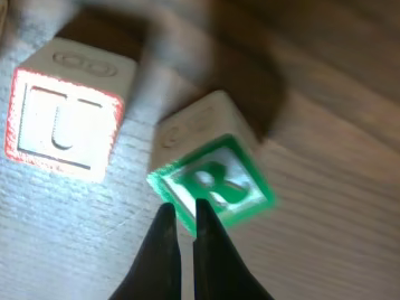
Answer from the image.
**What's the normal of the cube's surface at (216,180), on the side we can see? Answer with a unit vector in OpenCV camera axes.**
x=0.08, y=0.45, z=-0.89

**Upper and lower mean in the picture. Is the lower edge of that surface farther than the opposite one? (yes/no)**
Yes

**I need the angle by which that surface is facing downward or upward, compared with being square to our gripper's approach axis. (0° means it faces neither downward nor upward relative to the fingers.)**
Upward by 6 degrees

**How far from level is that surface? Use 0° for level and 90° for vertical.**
6 degrees

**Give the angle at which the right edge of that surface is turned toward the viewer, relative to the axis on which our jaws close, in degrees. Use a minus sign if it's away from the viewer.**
-1

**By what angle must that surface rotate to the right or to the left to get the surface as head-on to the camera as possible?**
Turn it to the left by 8 degrees

